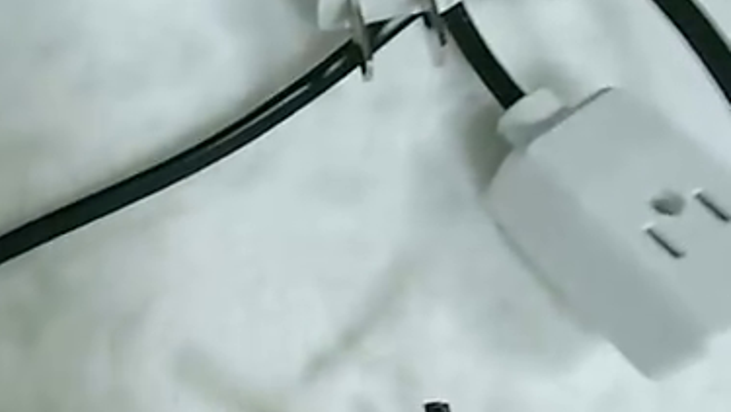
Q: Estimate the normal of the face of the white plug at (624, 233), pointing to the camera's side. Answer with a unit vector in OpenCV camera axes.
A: x=0.35, y=-0.12, z=-0.93
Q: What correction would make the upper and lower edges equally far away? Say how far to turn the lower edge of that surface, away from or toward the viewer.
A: turn it 5 degrees away from the viewer
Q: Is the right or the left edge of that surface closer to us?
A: the left edge
